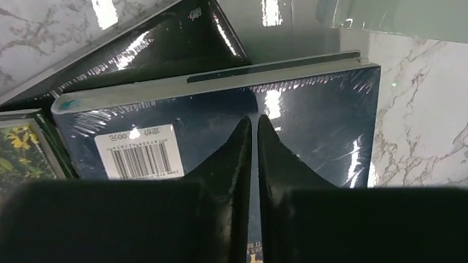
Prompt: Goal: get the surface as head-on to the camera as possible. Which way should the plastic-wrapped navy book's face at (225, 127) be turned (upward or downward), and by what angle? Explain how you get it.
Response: Normal (right, down, forward): (0.13, 0.53, -0.83)
Result: turn it up by 32 degrees

